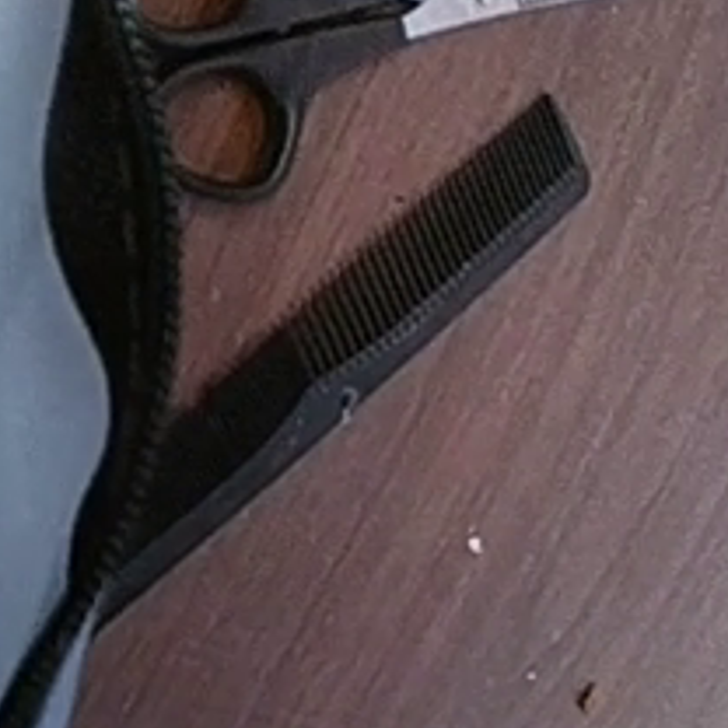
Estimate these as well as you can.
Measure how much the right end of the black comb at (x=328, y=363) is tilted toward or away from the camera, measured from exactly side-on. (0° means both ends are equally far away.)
away by 23°
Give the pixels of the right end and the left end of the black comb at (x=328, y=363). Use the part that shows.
(x=575, y=120) and (x=77, y=599)
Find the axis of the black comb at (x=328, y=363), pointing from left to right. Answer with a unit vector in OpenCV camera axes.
[0.67, -0.63, 0.38]
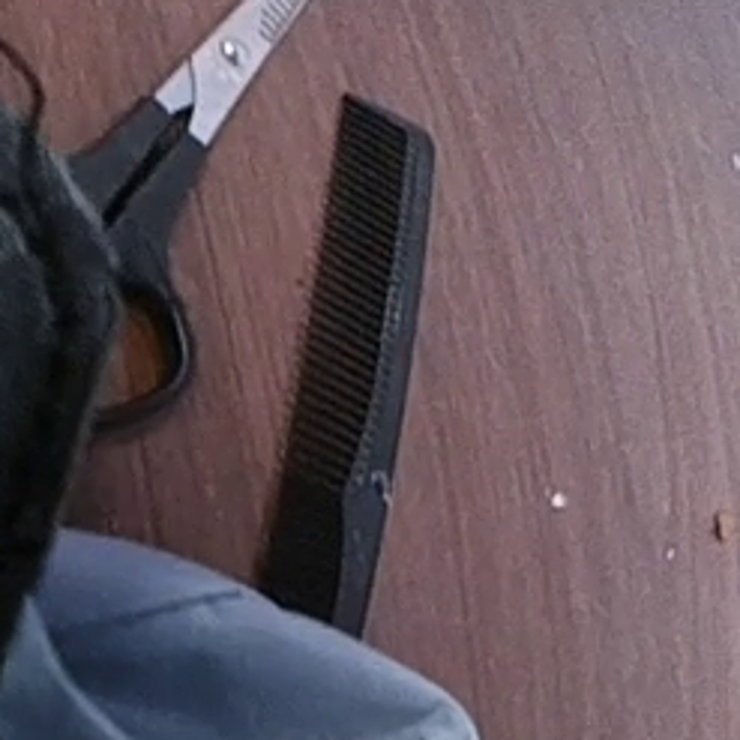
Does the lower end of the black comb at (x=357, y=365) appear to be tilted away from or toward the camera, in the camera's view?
toward
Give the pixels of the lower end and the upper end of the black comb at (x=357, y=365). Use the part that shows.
(x=310, y=624) and (x=390, y=103)
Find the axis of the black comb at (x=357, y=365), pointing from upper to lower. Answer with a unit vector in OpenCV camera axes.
[-0.15, 0.90, -0.41]
